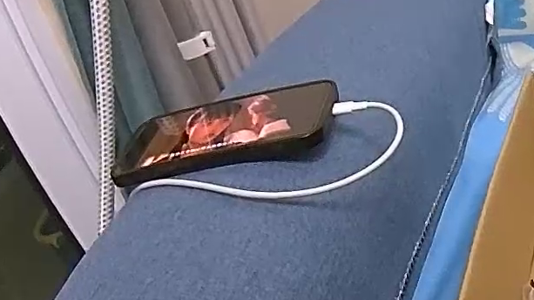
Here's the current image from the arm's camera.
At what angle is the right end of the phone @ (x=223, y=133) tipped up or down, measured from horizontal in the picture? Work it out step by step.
Ends: right (x=340, y=109); left (x=109, y=163)
Result: up by 13°
